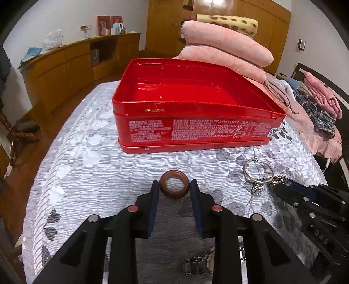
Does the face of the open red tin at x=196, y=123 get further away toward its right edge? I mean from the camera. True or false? True.
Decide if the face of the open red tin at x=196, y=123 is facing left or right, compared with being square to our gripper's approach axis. Right.
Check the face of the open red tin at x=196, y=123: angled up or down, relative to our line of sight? Down.
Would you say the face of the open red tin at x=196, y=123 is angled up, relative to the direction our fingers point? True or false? False.
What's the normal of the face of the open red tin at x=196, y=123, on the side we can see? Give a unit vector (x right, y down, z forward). x=0.18, y=0.71, z=-0.68
